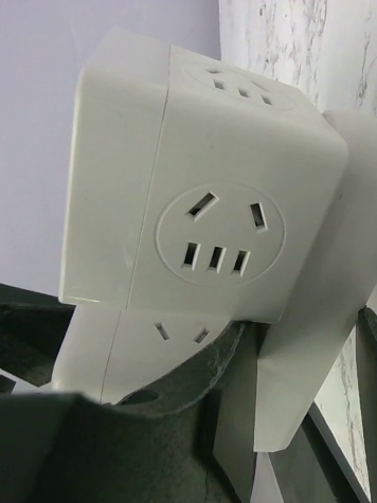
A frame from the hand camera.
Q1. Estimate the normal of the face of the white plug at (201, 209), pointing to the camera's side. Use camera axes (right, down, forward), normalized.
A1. [0.02, 0.55, -0.83]

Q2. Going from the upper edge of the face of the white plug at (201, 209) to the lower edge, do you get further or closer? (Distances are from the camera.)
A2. Further.

